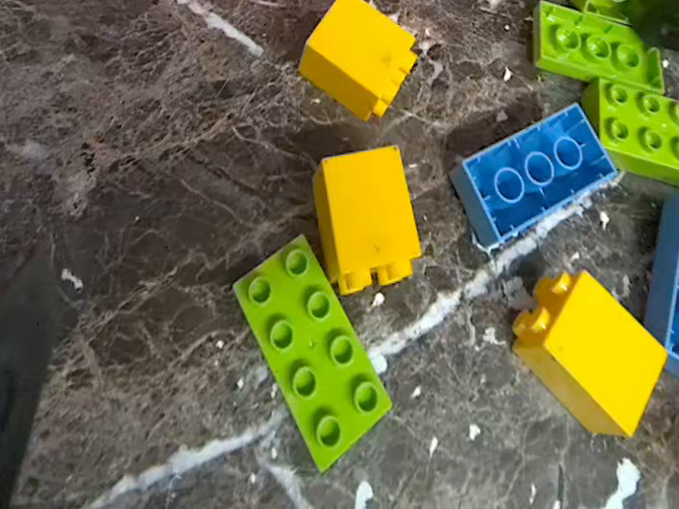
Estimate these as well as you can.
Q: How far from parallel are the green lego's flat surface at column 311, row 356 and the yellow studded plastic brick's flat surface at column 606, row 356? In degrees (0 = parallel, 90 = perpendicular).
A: 2°
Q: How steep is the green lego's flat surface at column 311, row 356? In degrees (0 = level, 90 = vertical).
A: 2°
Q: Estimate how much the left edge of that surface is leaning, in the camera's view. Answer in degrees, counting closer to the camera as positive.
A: 6
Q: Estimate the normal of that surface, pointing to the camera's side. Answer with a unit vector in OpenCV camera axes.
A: [0.13, -0.11, -0.98]
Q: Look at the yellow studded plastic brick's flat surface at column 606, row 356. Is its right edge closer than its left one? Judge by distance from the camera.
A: No
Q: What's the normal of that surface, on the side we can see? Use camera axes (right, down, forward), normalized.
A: [0.16, -0.14, -0.98]
